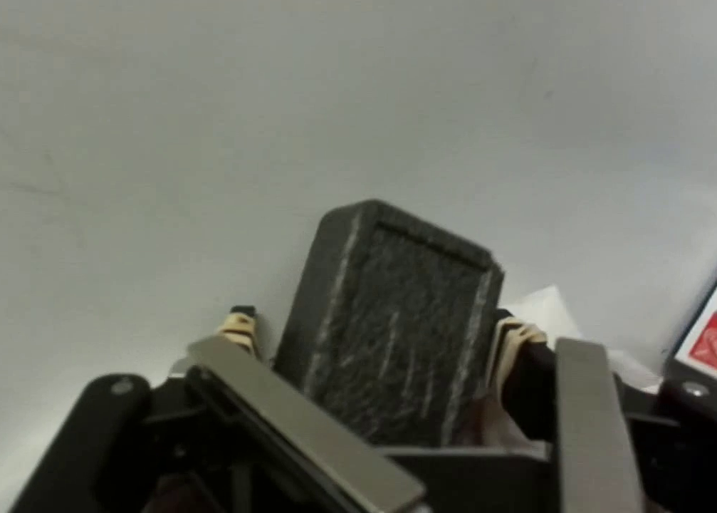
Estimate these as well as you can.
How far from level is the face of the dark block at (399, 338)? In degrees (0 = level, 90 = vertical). 26°
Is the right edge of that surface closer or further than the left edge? further
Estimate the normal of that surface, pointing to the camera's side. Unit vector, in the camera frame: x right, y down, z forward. (0.52, -0.08, -0.85)
